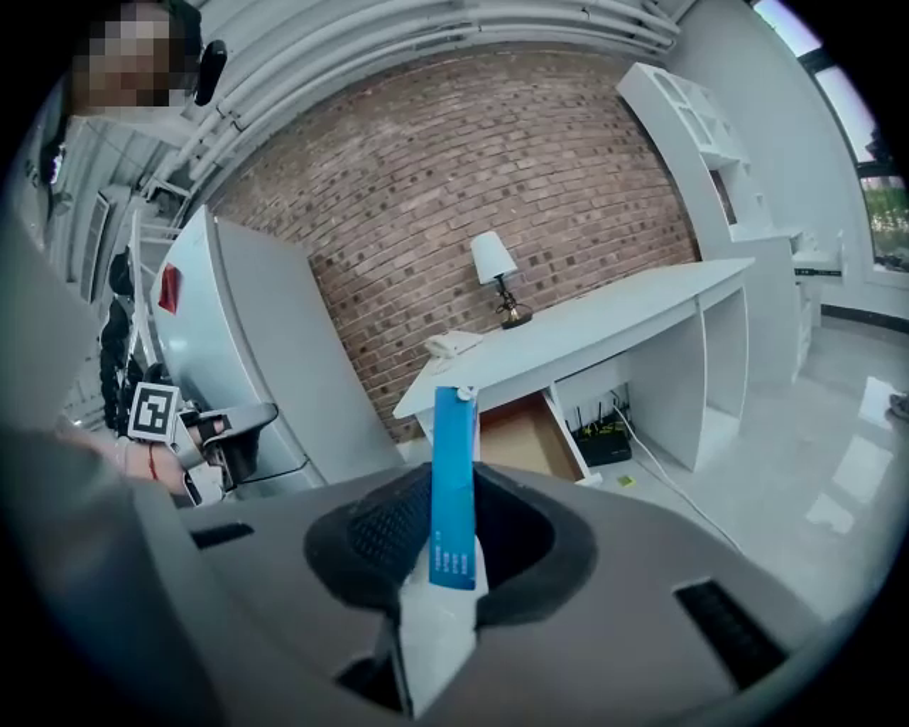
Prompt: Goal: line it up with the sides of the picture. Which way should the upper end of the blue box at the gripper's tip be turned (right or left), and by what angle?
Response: turn it left by 1 degree

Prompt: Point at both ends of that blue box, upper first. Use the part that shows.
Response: (x=454, y=387) and (x=451, y=588)

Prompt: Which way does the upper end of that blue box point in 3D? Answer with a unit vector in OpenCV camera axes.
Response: (0.01, -0.92, 0.40)

